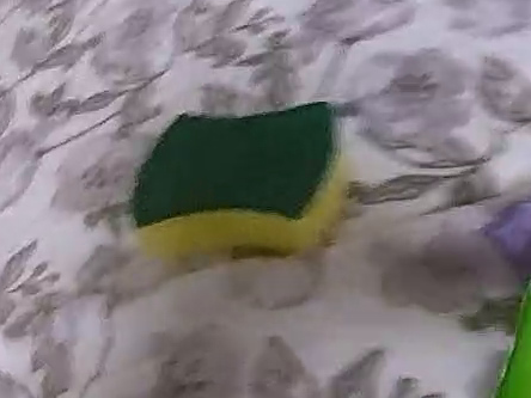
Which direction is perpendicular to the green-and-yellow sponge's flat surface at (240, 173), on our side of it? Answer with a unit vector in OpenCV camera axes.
x=-0.27, y=-0.66, z=-0.70
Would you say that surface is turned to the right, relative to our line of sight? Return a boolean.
False
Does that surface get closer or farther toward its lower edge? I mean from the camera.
Closer.
